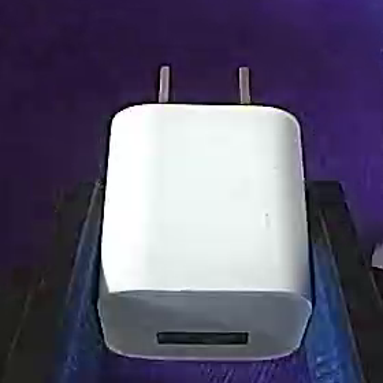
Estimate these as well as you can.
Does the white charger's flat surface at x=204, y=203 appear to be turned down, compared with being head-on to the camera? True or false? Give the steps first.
Normal (right, down, forward): [-0.04, -0.47, -0.88]
Result: false

